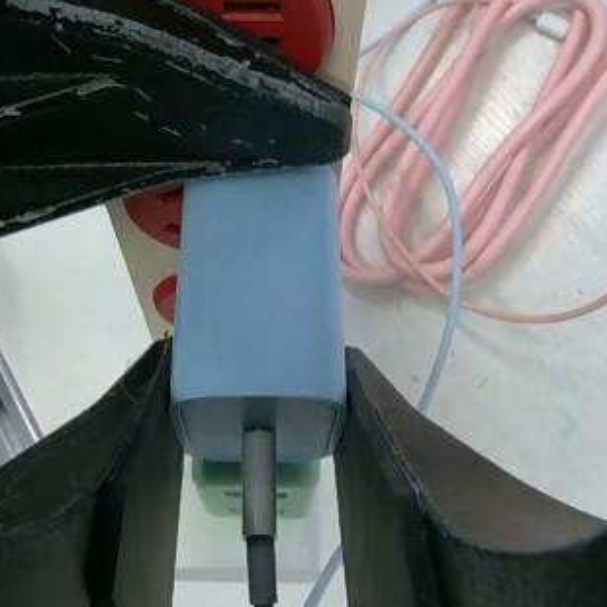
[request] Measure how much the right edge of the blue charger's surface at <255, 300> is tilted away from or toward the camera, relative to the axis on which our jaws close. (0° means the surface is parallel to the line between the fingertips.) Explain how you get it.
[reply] Normal (right, down, forward): [0.00, -0.24, -0.97]
Line between the fingertips: [1.00, 0.00, 0.04]
Result: toward the camera by 2°
